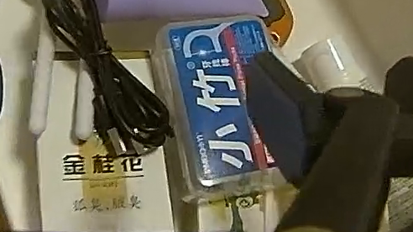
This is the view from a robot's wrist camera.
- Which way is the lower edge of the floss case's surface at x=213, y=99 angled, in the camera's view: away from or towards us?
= towards
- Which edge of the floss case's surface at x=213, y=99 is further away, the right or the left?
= the right edge
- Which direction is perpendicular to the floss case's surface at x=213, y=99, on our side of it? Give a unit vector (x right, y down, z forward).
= [0.27, -0.34, -0.90]
